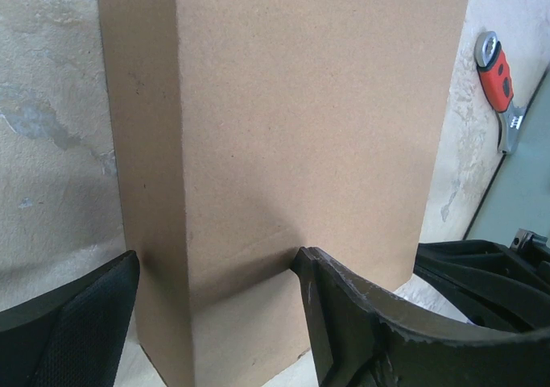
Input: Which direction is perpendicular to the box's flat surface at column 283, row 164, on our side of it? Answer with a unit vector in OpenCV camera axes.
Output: (0.68, 0.27, -0.68)
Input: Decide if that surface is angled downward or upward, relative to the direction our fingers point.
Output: upward
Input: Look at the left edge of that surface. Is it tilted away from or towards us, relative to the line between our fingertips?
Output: towards us
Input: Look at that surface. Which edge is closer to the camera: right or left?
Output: the left edge
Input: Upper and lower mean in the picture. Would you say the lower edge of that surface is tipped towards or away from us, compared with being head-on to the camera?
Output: away from us
